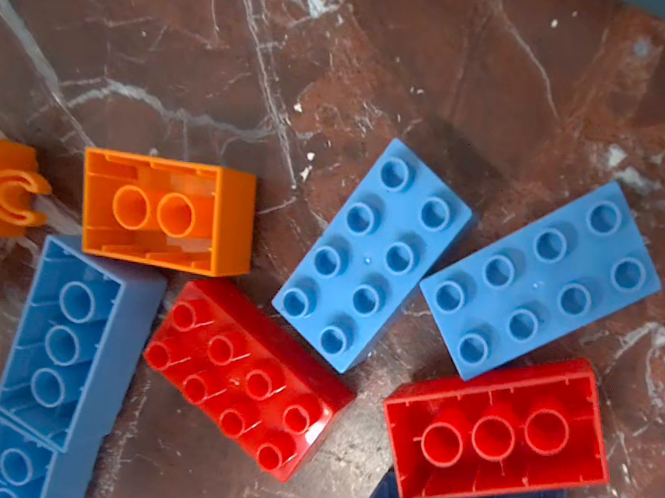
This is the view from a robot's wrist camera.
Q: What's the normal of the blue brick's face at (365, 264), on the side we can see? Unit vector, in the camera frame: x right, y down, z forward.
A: x=-0.40, y=0.02, z=-0.92
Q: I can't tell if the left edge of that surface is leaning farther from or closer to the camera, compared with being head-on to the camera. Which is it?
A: Farther
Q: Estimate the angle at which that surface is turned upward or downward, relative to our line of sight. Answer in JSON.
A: {"direction": "down", "degrees": 3}
